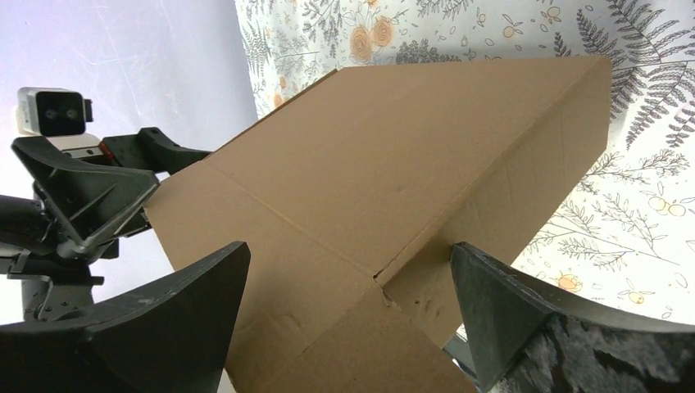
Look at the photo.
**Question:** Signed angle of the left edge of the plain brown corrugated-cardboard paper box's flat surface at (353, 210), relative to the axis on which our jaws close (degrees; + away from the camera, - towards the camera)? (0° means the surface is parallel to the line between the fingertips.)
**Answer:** 21

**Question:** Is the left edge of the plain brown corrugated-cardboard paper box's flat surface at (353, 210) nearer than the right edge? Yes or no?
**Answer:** no

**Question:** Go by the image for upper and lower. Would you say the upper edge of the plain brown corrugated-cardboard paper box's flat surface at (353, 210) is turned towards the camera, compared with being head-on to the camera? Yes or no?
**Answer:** no

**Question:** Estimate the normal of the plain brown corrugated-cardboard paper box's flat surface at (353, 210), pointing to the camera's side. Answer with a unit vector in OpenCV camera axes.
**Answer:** (-0.37, -0.76, -0.54)

